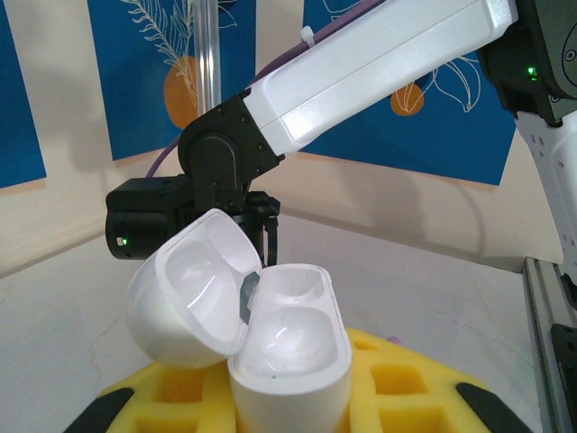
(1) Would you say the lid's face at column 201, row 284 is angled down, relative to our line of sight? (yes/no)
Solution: no
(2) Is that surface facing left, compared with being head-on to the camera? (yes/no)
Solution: no
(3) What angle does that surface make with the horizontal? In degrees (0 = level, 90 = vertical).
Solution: 48°
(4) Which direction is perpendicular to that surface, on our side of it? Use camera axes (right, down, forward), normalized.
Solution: [0.77, -0.61, -0.19]
